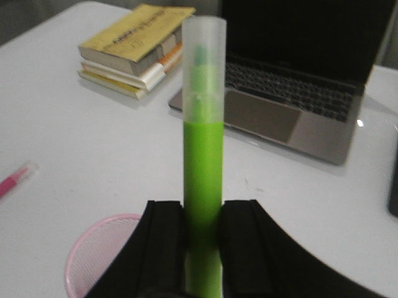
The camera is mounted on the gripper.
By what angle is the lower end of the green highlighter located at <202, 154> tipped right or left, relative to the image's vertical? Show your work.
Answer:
Ends: lower <201, 297>; upper <204, 16>
Result: 0 degrees
